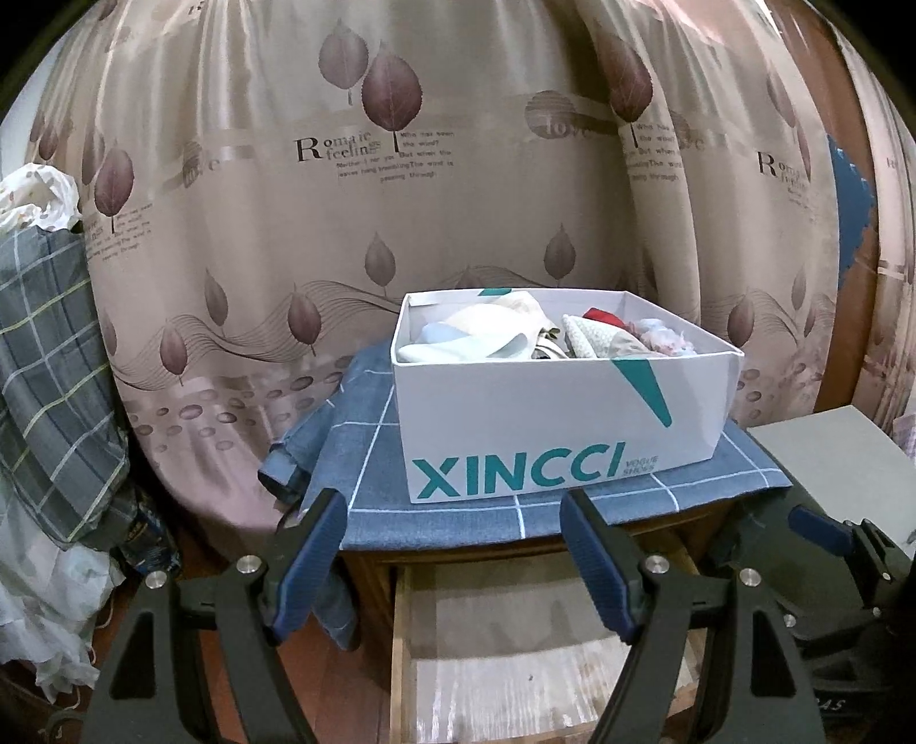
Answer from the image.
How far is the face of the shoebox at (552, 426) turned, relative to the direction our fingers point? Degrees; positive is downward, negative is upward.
15
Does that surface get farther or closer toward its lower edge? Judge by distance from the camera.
Farther.
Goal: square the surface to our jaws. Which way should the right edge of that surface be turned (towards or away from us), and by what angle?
Turn it towards us by 3°.
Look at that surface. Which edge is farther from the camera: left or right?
The right edge.
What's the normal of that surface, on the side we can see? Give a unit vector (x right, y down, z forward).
x=0.08, y=0.45, z=-0.89
